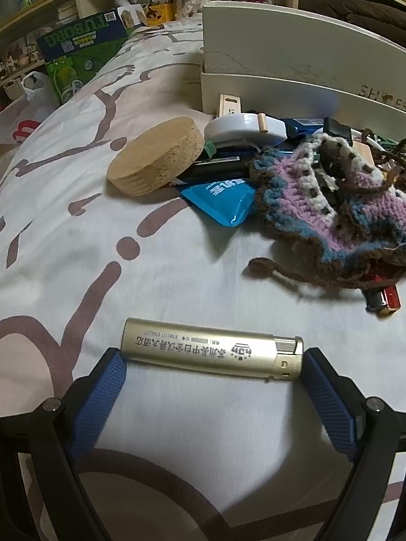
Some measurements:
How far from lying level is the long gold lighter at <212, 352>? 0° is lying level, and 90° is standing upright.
0 degrees
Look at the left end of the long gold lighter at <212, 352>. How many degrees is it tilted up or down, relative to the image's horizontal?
8 degrees up
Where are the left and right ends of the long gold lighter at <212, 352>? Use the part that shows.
<122, 335> and <302, 362>
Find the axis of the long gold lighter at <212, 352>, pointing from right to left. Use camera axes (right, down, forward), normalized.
[-0.99, -0.13, 0.10]
